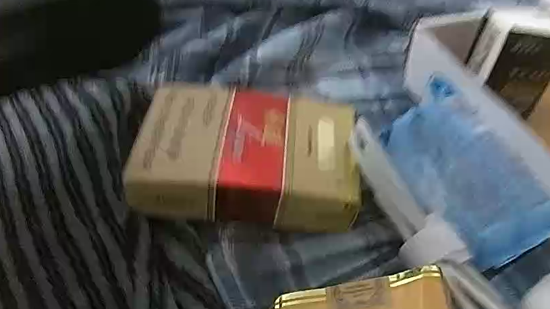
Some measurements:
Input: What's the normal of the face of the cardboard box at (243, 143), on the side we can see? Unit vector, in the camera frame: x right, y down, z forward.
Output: [0.14, -0.68, -0.72]
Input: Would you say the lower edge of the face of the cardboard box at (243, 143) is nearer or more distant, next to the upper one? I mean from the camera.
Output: nearer
